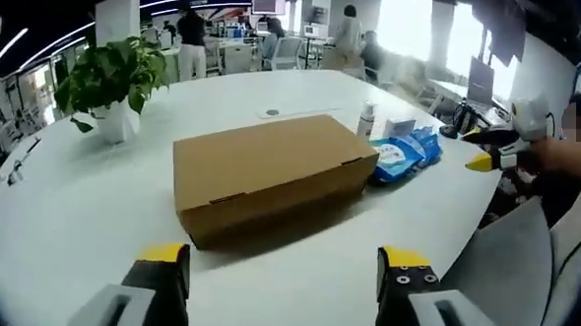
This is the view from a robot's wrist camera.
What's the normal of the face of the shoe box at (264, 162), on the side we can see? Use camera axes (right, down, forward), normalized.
(0.06, -0.79, -0.61)

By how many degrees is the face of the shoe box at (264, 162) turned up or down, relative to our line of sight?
53° up

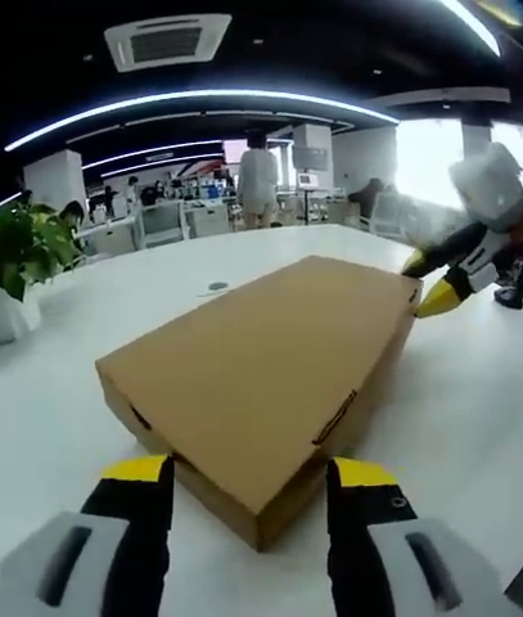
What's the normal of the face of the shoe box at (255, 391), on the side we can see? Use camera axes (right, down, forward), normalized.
(-0.04, -0.89, -0.46)

